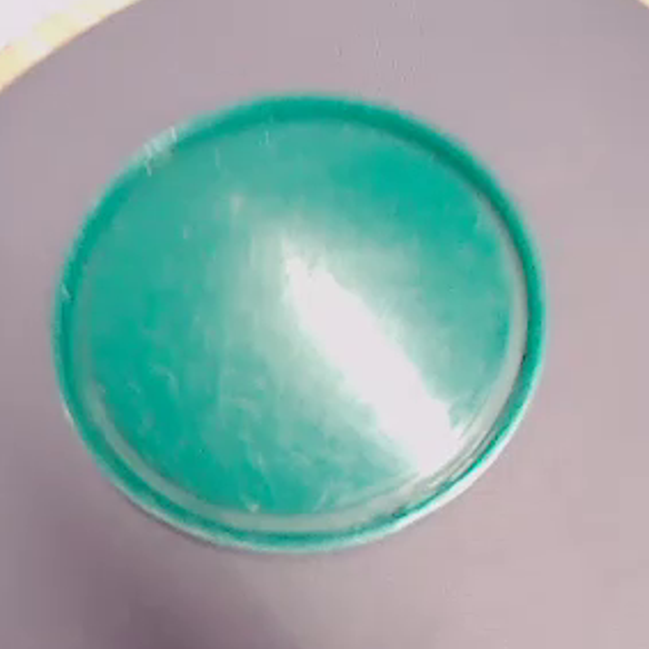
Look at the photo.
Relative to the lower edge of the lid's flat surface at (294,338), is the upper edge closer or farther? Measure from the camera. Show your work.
Normal (right, down, forward): [0.02, -0.25, -0.97]
Result: farther
